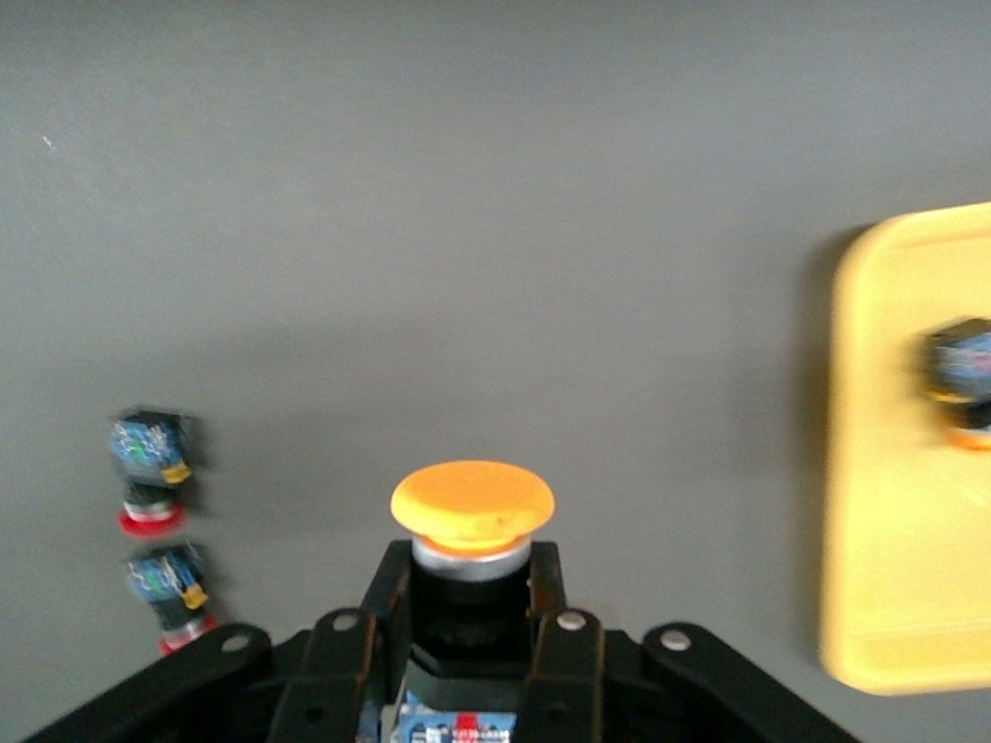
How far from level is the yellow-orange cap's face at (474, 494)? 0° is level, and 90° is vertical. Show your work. Normal (right, down, forward): x=0.01, y=-0.95, z=-0.31
Up: x=-0.04, y=0.33, z=-0.94
Result: 89°
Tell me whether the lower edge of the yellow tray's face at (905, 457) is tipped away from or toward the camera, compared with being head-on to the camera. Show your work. Normal (right, down, forward): x=-0.02, y=0.33, z=-0.94
Result: Away
